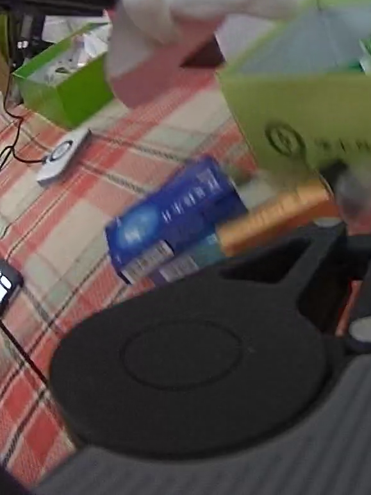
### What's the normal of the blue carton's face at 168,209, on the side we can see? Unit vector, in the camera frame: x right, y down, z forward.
[-0.54, -0.62, -0.58]

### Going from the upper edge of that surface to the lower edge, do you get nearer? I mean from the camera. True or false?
true

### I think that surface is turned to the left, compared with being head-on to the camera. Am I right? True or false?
true

